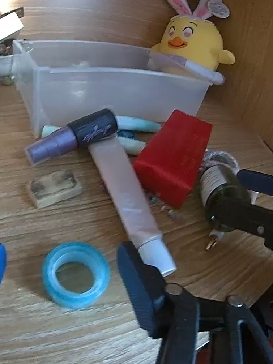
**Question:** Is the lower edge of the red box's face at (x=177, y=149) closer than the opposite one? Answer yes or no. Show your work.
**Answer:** Normal (right, down, forward): (0.23, -0.67, -0.71)
Result: Yes.

